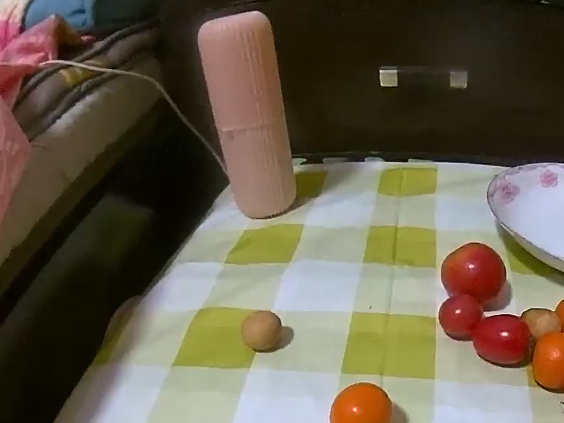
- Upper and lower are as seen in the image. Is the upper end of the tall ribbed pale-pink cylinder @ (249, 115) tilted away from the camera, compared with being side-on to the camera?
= no
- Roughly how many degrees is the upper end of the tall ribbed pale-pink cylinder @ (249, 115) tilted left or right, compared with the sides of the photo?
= left by 11°
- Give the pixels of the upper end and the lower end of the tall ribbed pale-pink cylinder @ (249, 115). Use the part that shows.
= (231, 14) and (270, 217)
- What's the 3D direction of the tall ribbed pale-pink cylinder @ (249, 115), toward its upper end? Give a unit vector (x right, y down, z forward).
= x=-0.18, y=-0.87, z=-0.45
